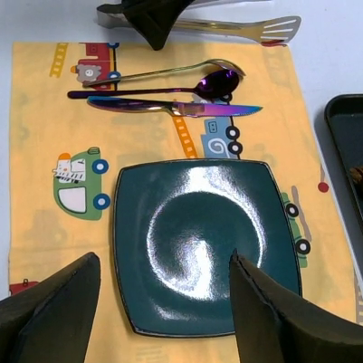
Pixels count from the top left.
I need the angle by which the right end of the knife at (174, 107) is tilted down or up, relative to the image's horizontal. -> Down by 3°.
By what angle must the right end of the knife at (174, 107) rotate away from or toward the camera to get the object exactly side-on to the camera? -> Turn it toward the camera by 8°.
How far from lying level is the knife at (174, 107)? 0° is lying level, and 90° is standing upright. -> 0°.
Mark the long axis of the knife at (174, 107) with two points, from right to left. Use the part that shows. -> (261, 113) and (87, 103)
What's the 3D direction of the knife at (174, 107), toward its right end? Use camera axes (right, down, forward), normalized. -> [0.99, 0.03, 0.15]
